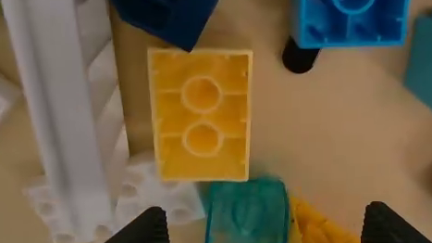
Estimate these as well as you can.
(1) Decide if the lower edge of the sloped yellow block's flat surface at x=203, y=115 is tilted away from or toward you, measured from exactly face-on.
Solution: Away.
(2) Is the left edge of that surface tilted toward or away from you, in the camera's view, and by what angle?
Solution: 4° away.
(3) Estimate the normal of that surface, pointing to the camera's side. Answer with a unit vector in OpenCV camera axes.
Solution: [-0.02, 0.48, -0.88]
